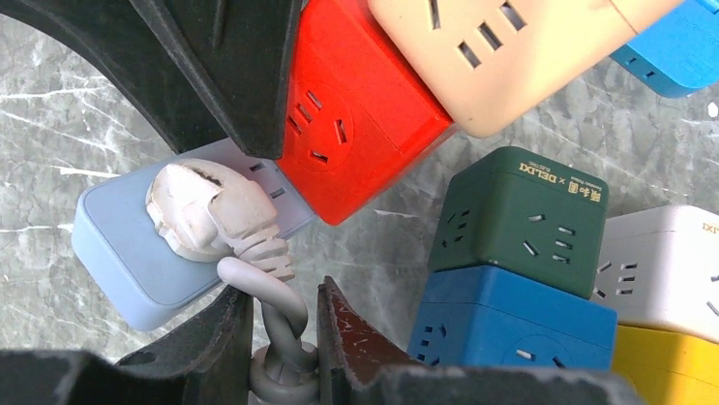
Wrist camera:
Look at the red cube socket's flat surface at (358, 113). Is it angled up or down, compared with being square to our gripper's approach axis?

up

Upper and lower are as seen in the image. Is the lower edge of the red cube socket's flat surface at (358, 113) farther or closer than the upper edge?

farther

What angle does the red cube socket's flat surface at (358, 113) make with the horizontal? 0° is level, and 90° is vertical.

43°

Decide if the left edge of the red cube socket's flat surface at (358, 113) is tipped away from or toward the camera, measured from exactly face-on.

away from the camera

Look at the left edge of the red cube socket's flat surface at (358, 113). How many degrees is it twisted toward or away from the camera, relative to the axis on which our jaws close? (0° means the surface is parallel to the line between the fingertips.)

away from the camera by 39°

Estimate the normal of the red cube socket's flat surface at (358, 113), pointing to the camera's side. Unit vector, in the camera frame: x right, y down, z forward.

[-0.54, 0.35, -0.76]

